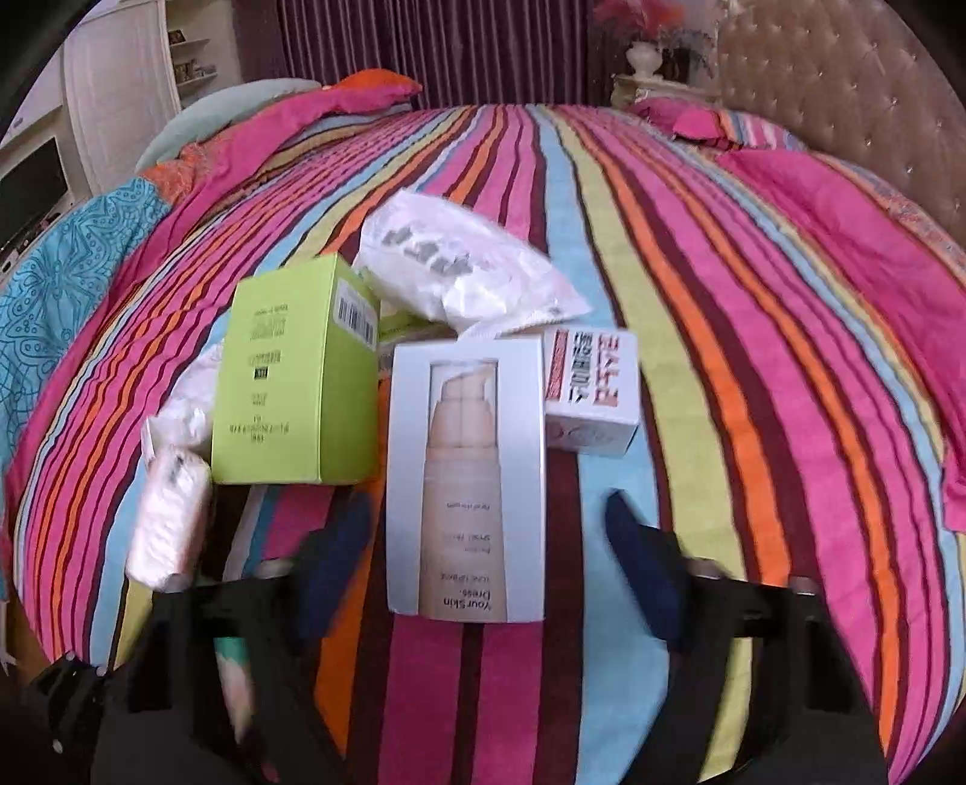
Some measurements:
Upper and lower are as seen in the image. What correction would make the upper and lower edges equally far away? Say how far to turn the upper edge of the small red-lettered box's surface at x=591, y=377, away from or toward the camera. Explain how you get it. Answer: Normal (right, down, forward): x=-0.03, y=-0.55, z=-0.83
Result: turn it 37° toward the camera
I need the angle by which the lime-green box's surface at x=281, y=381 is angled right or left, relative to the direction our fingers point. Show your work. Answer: Normal (right, down, forward): x=-0.07, y=-0.35, z=-0.94
Fingers: x=0.02, y=-0.24, z=0.97
Result: 3° left
